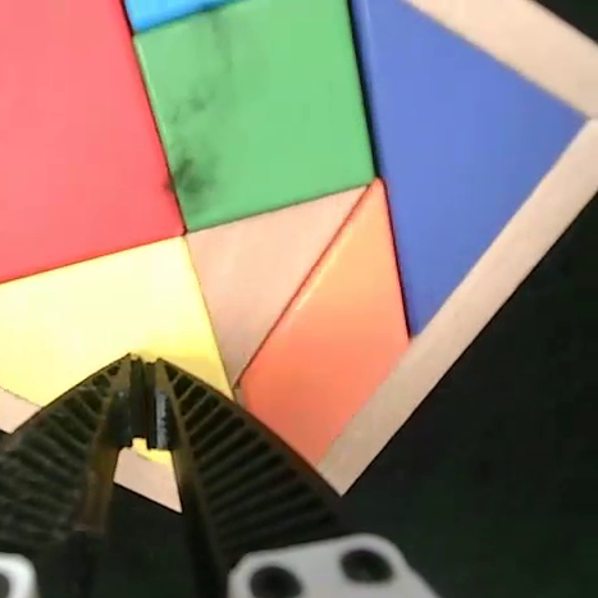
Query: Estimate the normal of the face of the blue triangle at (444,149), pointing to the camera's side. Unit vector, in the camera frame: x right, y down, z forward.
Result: x=0.14, y=0.36, z=-0.92
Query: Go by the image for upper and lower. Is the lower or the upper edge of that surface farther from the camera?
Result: Lower.
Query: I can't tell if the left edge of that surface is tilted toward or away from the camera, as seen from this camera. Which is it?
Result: Toward.
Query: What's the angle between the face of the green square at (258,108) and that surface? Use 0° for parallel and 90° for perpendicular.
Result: 1 degree.
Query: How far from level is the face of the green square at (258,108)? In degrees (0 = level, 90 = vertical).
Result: 2 degrees.
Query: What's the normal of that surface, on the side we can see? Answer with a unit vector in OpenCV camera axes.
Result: x=0.14, y=0.35, z=-0.93
